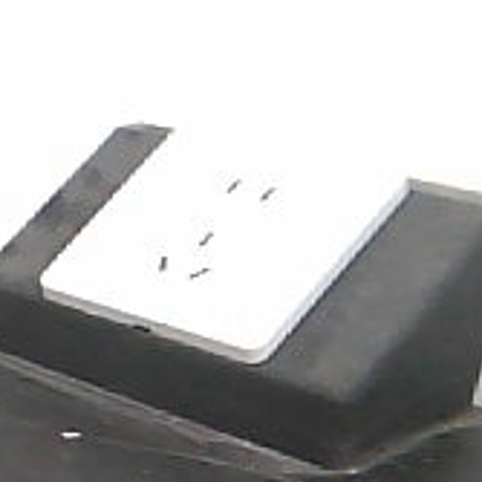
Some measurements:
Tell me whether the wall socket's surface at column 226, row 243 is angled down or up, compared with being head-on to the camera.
Up
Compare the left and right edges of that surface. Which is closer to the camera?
The right edge
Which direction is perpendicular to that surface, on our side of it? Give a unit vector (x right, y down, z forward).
x=-0.12, y=-0.76, z=-0.64
